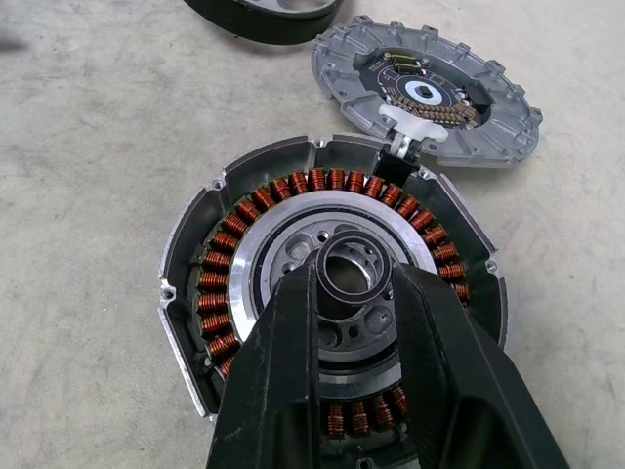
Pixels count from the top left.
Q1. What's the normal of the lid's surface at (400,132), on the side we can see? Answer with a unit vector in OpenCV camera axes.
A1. [0.25, -0.59, -0.77]

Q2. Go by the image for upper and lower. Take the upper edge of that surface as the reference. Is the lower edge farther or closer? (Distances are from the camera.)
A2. closer

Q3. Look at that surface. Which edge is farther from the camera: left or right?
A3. right

